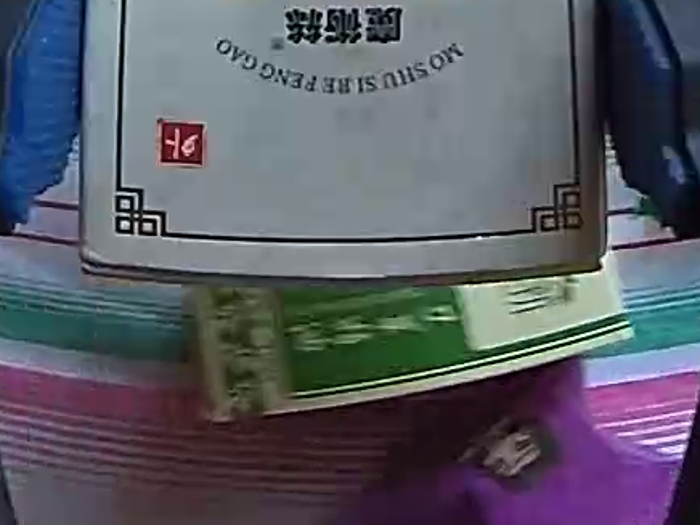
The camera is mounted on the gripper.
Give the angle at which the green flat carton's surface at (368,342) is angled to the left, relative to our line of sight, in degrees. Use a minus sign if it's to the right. 1
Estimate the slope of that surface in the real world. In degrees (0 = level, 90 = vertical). 6°
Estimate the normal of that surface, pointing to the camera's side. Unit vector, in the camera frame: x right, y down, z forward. x=-0.03, y=-0.04, z=-1.00
